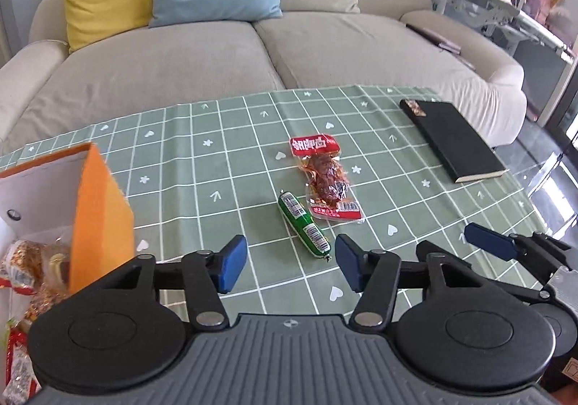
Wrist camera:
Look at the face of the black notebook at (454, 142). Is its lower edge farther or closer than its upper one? closer
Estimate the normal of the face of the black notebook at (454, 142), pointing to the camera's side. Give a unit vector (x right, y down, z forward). [0.06, -0.58, -0.82]
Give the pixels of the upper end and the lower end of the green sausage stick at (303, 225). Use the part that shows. (279, 191) and (327, 257)
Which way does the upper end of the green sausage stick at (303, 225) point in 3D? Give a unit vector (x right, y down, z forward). [-0.51, -0.72, 0.46]
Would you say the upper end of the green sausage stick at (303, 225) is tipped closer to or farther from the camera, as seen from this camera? farther
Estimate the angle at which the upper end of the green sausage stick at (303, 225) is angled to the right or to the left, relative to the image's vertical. 36 degrees left
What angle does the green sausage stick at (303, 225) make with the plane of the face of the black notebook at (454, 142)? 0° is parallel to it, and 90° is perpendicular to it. 1 degree
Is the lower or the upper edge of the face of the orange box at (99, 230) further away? upper
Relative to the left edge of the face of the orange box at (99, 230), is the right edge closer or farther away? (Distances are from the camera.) farther away
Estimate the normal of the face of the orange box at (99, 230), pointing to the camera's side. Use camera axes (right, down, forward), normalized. [0.94, -0.23, 0.26]
